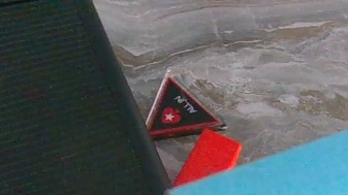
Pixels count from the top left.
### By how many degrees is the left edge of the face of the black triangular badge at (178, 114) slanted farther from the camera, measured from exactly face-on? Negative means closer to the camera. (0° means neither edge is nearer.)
-6

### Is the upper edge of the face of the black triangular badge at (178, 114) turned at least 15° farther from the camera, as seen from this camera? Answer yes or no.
yes

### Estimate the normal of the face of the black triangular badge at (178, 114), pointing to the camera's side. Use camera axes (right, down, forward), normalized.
[0.07, -0.63, -0.78]

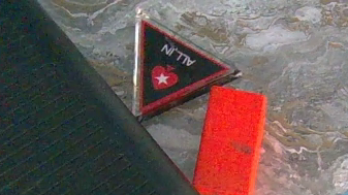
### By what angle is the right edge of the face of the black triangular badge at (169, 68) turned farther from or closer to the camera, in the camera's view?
9° closer

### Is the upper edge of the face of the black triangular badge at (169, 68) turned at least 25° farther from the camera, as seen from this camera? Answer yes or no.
yes

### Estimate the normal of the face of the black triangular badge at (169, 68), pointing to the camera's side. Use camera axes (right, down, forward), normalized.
[-0.13, -0.49, -0.86]

